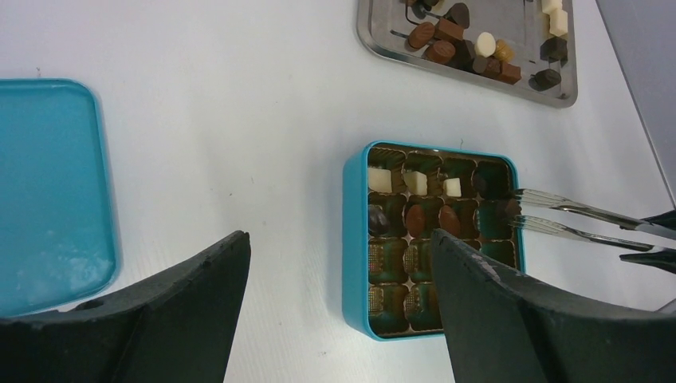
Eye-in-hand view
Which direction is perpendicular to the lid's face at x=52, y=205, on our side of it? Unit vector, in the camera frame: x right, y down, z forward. (0.31, -0.16, -0.94)
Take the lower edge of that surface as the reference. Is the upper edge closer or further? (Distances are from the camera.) further
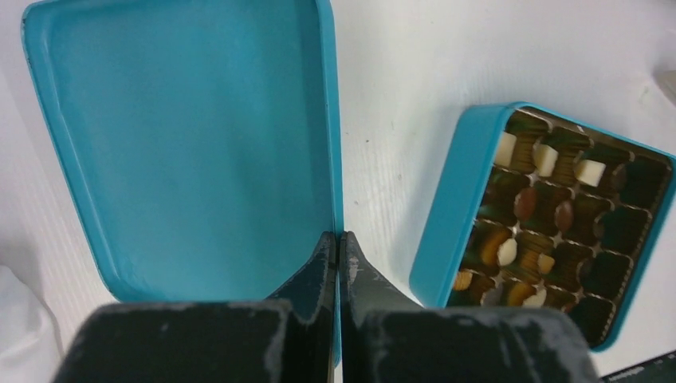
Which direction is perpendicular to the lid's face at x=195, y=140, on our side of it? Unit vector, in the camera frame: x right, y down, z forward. (-0.33, 0.25, -0.91)
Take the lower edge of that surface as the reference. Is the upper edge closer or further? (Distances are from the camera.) closer
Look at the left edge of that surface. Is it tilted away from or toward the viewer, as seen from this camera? away
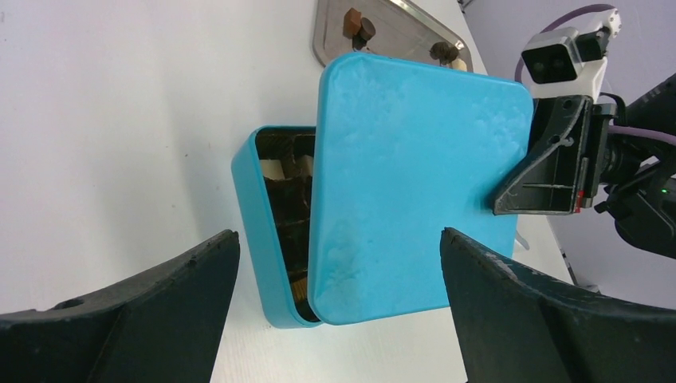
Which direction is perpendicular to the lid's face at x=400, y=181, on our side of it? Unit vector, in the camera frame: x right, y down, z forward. (0.40, 0.15, -0.90)
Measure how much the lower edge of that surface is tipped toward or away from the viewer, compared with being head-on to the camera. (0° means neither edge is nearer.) away by 9 degrees
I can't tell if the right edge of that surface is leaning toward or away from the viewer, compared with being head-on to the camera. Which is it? away
